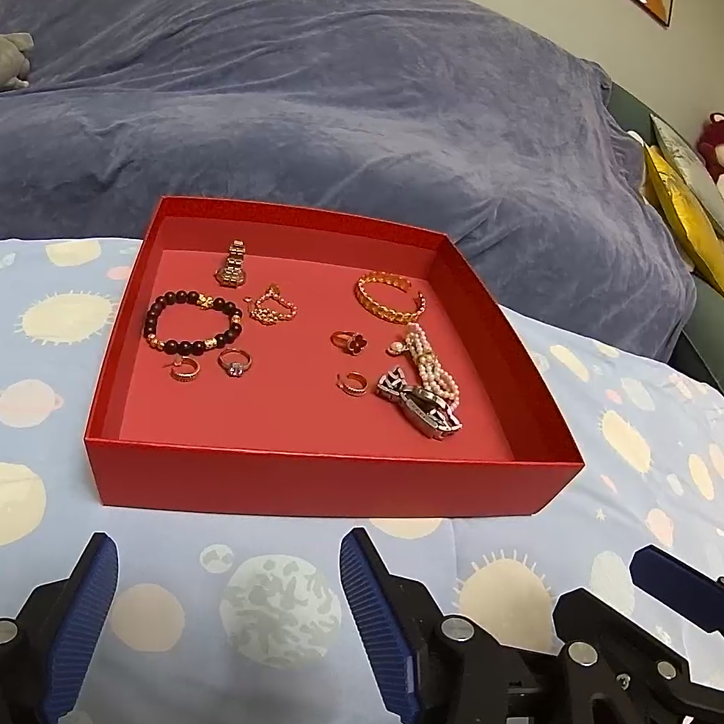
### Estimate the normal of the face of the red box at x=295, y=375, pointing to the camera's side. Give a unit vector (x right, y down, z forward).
[0.29, -0.72, -0.63]

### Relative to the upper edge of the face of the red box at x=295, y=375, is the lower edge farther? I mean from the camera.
no

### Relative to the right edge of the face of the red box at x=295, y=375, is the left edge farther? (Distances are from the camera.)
no

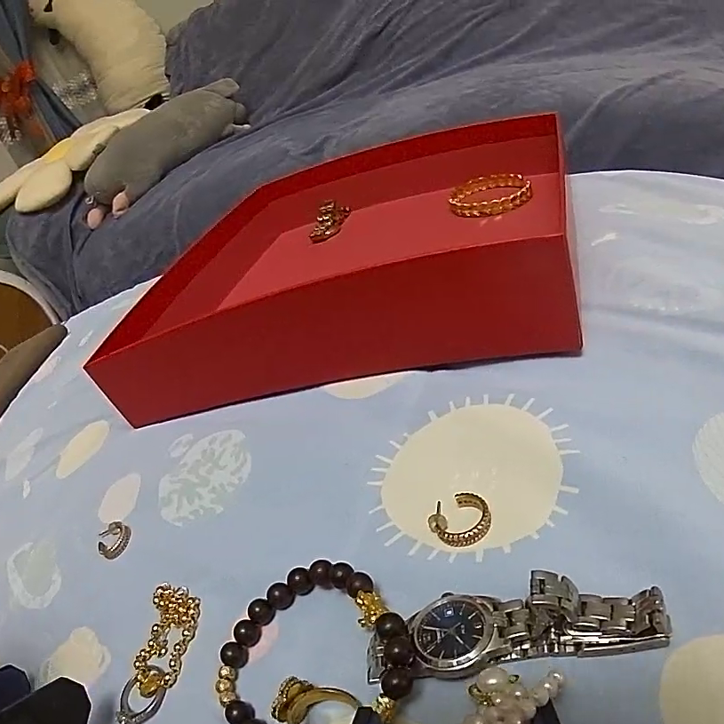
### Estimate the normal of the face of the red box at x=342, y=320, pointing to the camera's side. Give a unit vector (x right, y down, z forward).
[-0.24, 0.63, -0.74]

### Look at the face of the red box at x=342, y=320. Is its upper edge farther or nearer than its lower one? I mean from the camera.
nearer

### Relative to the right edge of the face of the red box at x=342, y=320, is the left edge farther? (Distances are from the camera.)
yes

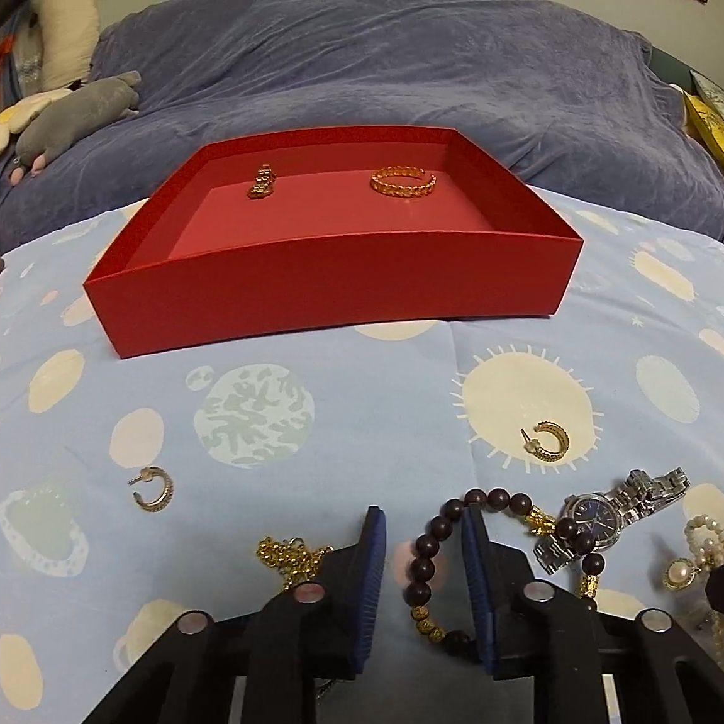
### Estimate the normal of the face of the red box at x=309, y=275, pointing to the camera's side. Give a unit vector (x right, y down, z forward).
[0.11, 0.72, -0.68]

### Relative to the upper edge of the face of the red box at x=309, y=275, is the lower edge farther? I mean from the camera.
yes

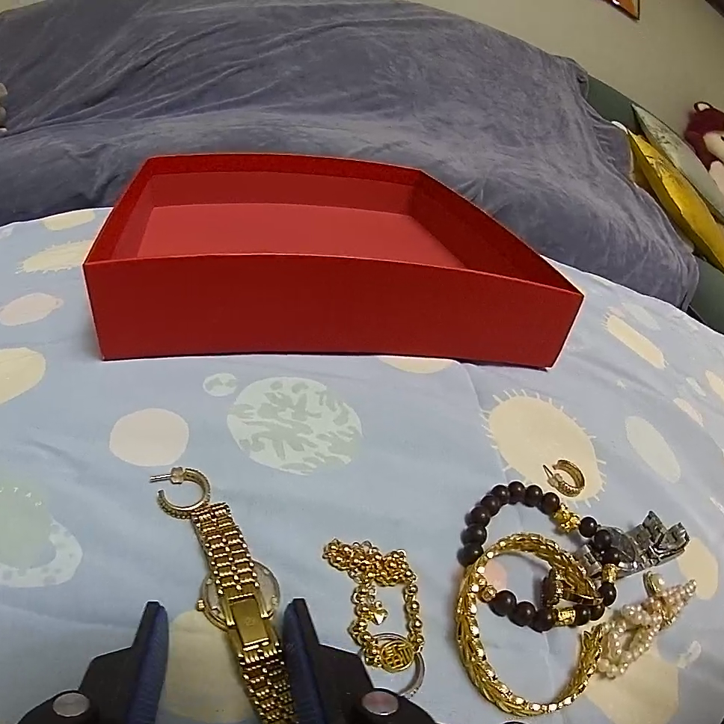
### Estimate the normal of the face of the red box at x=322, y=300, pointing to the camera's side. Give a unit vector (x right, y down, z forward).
[0.24, 0.60, -0.76]

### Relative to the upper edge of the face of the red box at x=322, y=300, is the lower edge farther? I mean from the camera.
yes

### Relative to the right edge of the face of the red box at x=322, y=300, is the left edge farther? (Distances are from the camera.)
no

